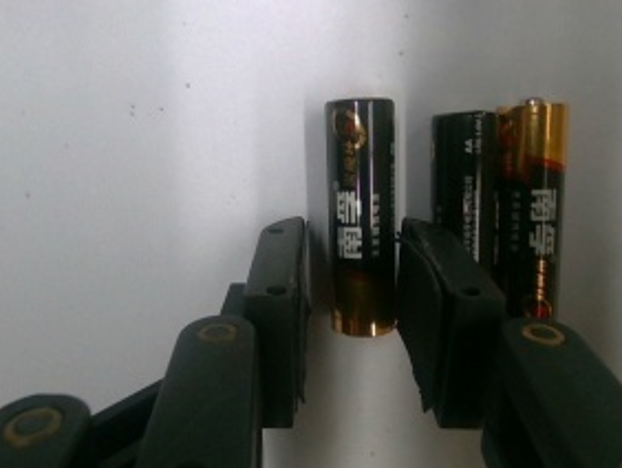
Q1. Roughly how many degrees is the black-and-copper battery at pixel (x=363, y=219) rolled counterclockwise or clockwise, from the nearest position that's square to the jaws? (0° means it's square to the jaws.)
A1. 2 deg counterclockwise

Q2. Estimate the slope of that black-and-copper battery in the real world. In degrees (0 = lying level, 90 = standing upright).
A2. 1 deg

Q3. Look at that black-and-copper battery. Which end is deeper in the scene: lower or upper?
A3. the lower end

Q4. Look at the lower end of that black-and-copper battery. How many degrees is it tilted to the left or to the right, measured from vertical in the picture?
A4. 1 deg to the right

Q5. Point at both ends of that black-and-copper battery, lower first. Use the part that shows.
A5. (x=365, y=336) and (x=361, y=99)

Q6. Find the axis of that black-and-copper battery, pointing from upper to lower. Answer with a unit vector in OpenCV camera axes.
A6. [0.04, 0.98, 0.19]

